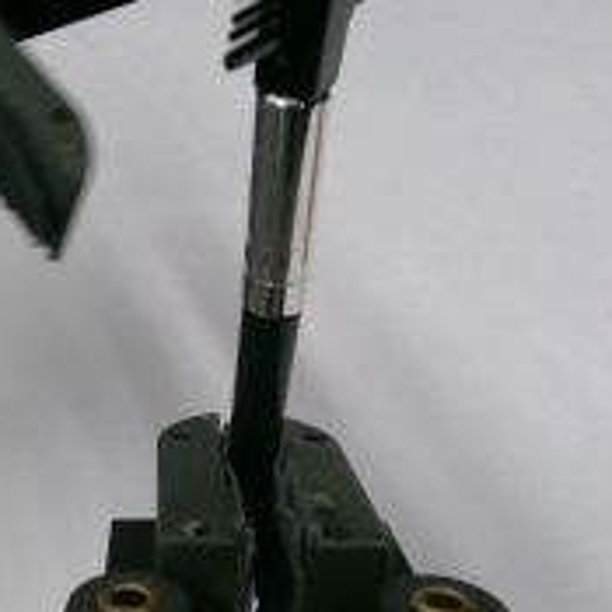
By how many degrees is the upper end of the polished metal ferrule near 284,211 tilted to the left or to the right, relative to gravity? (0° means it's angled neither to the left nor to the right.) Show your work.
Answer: Ends: upper 297,98; lower 271,317
Axis, lower to upper (right, down, forward): x=0.12, y=-0.87, z=-0.48
Up: x=-0.07, y=-0.72, z=-0.69
Result: 12 deg right
